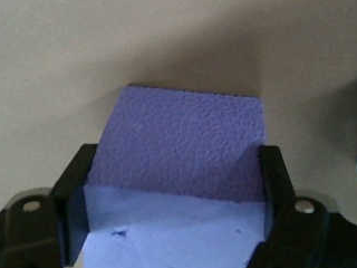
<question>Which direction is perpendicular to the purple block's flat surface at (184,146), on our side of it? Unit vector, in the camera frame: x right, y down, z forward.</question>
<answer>[0.04, -0.77, -0.63]</answer>
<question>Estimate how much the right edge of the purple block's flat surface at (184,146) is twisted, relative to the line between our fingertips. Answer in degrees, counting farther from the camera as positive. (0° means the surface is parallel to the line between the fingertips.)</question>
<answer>5</answer>
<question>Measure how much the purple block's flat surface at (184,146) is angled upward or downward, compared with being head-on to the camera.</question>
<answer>49 degrees upward</answer>
